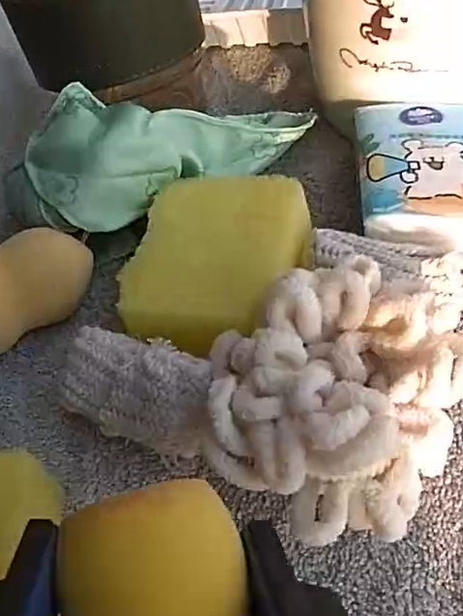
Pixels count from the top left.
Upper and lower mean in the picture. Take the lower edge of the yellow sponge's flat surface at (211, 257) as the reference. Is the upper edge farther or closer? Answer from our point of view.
farther

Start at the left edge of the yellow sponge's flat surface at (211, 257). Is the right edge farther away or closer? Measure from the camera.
closer

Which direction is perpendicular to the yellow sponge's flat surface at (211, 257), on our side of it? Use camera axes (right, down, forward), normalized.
[-0.26, -0.63, -0.73]

